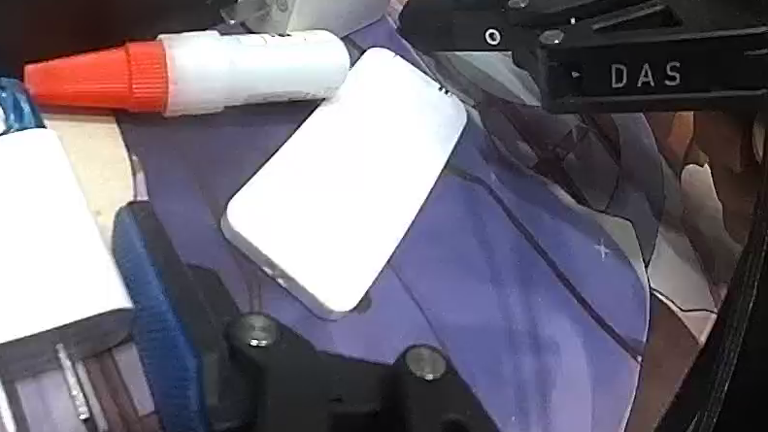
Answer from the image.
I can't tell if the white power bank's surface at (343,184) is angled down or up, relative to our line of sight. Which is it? up
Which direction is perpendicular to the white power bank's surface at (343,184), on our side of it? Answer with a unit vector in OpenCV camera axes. [0.44, -0.49, -0.76]
